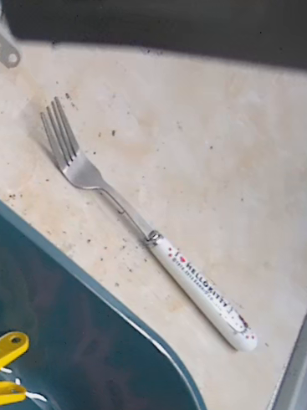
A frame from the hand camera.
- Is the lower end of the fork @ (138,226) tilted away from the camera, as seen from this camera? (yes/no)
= yes
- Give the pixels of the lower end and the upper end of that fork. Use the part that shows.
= (257,346) and (33,120)
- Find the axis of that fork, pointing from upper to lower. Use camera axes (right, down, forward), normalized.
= (0.66, 0.71, 0.23)
